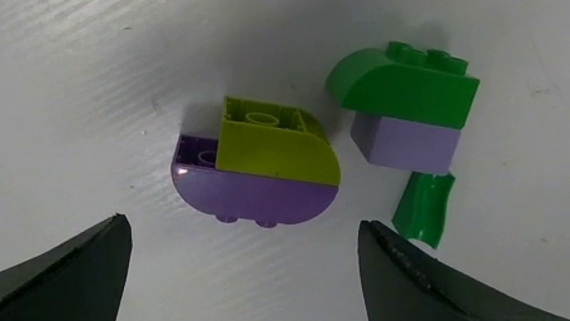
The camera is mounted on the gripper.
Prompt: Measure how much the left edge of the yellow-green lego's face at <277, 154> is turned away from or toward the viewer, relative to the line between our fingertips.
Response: 3 degrees toward the viewer.

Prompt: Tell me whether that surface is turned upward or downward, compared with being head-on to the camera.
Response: Downward.

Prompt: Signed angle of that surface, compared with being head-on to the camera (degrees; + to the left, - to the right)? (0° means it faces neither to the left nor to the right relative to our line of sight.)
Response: -5

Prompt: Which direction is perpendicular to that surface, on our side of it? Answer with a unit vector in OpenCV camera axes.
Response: [0.09, 0.38, -0.92]

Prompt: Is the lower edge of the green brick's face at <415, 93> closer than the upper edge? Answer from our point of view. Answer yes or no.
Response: No.

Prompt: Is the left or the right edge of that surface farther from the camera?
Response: The right edge.

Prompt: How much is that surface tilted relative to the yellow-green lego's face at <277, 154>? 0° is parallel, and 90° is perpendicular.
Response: 1 degree.

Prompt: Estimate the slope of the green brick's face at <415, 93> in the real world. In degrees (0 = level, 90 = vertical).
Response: 1 degree.

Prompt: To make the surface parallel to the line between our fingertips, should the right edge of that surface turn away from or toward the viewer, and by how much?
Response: Turn it 3 degrees toward the viewer.

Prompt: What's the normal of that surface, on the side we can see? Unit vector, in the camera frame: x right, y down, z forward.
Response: [0.08, 0.39, -0.92]

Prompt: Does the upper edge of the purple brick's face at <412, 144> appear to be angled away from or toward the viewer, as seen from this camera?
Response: Toward the viewer.

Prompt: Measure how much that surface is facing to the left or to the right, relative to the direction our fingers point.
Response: 3 degrees to the right.

